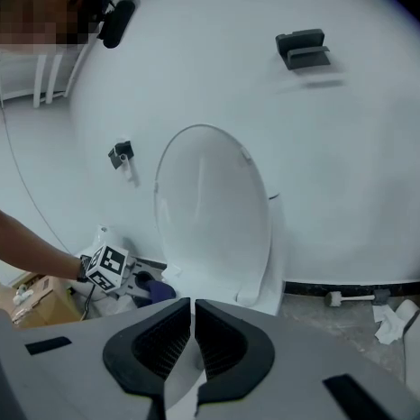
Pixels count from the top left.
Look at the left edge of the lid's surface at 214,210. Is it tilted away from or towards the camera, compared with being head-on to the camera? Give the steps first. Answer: Normal (right, down, forward): (-0.52, 0.12, -0.85)
Result: Away from the camera
